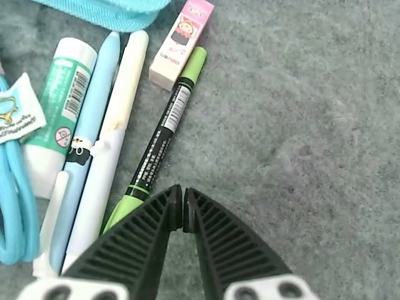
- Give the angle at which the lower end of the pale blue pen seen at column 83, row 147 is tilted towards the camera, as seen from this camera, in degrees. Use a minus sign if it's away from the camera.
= 15
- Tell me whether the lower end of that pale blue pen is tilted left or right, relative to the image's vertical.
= left
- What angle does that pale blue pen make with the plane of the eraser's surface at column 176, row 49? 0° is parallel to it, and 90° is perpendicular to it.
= 1°
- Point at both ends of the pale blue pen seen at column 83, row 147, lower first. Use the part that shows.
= column 50, row 272 and column 114, row 31
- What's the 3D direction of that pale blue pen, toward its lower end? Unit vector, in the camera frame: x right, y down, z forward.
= [-0.13, 0.95, -0.29]
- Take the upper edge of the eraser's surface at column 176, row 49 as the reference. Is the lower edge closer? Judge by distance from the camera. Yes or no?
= yes
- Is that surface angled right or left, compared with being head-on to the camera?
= right
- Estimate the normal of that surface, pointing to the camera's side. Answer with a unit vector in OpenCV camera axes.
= [0.23, -0.23, -0.95]
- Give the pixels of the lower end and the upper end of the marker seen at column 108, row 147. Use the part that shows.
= column 73, row 273 and column 141, row 29
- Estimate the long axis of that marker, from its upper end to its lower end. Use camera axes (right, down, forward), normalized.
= [-0.18, 0.95, -0.26]
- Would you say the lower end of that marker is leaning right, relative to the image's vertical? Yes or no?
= no
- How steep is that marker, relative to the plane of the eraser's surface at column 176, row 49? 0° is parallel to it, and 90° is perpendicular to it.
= 1°
